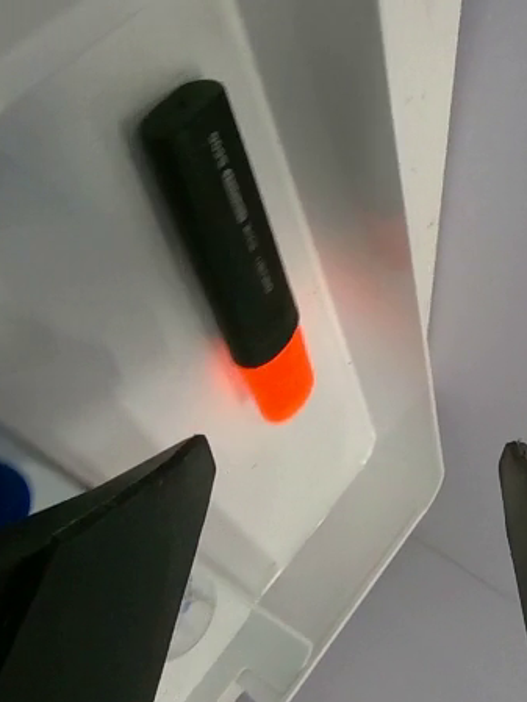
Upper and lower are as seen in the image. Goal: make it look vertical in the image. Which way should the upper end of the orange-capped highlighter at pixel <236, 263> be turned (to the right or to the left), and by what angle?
Turn it to the right by 21°.
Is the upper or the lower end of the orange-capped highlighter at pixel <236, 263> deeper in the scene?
The lower end.
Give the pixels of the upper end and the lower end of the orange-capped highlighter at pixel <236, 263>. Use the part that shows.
<168, 88> and <296, 416>
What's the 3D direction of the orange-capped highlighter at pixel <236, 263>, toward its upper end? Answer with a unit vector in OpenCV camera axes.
x=-0.26, y=-0.65, z=-0.72
